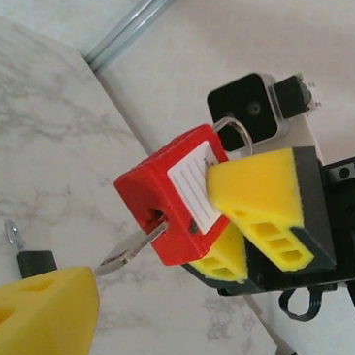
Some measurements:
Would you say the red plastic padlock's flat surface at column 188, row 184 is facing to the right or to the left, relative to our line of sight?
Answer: right
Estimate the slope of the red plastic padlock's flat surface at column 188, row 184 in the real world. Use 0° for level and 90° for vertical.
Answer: 25 deg
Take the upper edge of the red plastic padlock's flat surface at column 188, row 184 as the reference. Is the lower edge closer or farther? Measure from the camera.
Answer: closer
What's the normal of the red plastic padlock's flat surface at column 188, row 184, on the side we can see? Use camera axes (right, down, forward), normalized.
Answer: (0.72, -0.27, -0.64)
